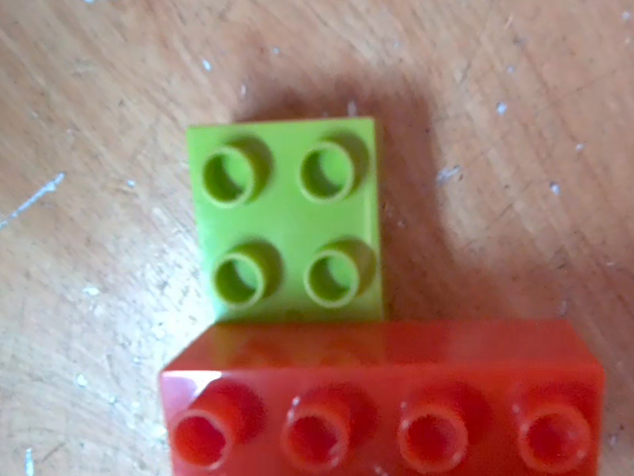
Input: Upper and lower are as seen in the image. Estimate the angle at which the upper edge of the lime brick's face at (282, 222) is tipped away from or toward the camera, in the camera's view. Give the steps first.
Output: Normal (right, down, forward): (-0.18, 0.11, -0.98)
Result: Toward by 5 degrees
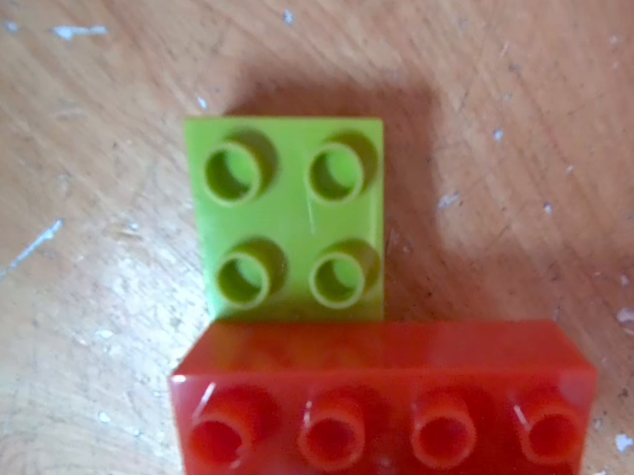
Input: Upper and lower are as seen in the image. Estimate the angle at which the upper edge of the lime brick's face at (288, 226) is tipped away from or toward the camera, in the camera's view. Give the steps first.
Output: Normal (right, down, forward): (-0.15, 0.15, -0.98)
Result: Toward by 8 degrees
